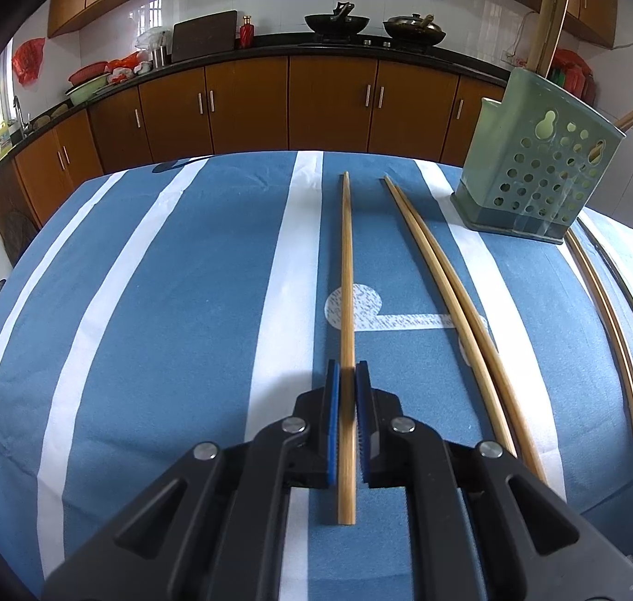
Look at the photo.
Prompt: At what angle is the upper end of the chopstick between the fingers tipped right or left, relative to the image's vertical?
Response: 0 degrees.

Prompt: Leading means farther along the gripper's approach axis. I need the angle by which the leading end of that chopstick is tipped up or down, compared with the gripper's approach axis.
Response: Up by 35 degrees.

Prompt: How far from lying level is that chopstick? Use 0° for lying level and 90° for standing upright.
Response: 1 degree.

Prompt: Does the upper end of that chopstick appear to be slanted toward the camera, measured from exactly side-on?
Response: No.

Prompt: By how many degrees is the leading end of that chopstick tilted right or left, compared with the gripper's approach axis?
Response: 0 degrees.

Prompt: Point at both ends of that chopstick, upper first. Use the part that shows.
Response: column 346, row 171 and column 347, row 524

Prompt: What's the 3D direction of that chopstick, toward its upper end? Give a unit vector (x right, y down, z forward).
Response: x=0.06, y=-0.77, z=0.63

